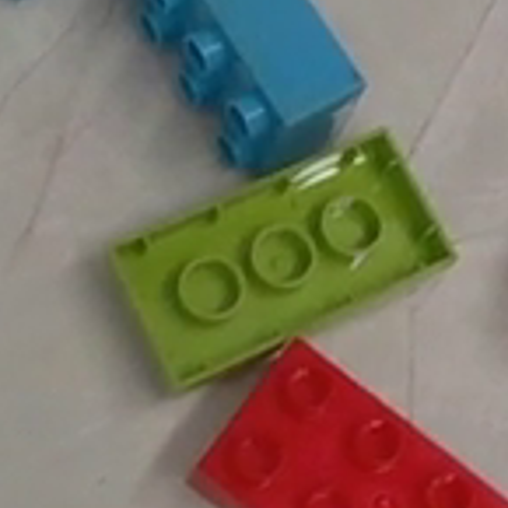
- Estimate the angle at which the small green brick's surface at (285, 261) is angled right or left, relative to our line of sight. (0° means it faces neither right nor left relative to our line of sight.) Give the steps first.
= Normal (right, down, forward): [0.10, -0.35, -0.93]
Result: Right by 8°.
